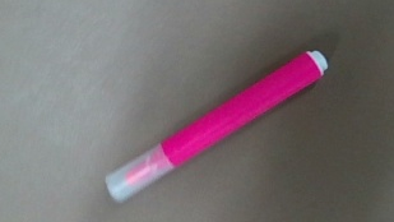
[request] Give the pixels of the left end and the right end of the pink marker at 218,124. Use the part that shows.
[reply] 108,192 and 325,58
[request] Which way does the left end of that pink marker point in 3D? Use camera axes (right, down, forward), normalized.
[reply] [-0.84, 0.53, 0.12]
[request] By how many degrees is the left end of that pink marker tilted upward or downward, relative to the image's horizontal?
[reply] 32° down.
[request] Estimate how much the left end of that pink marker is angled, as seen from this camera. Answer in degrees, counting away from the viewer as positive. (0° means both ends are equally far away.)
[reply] 6
